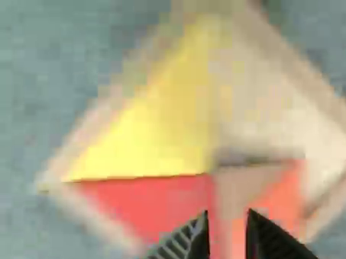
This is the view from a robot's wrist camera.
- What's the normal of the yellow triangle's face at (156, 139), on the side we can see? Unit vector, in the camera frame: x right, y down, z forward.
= [-0.22, 0.06, -0.97]
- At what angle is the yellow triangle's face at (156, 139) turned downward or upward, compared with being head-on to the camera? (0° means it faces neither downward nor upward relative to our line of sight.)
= 5° down
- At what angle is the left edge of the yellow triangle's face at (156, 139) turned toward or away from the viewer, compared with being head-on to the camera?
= 15° away
